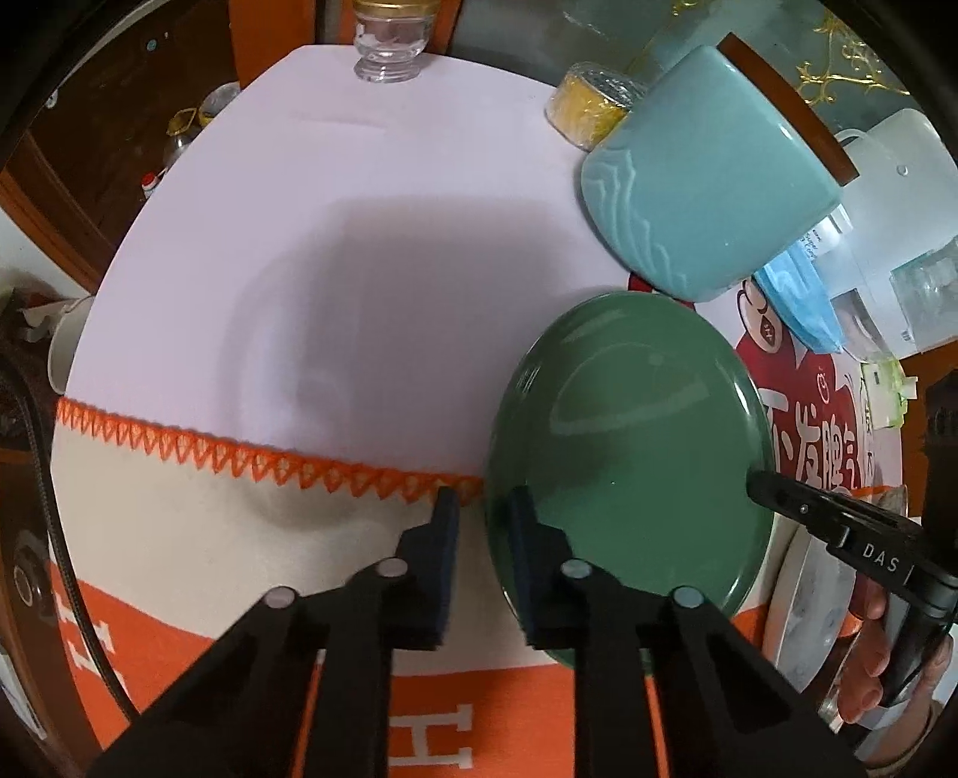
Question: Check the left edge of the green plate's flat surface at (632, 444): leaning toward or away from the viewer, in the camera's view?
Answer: toward the viewer

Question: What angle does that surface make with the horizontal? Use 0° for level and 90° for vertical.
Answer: 7 degrees

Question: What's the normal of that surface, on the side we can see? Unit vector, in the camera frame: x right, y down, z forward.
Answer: x=0.22, y=-0.12, z=-0.97

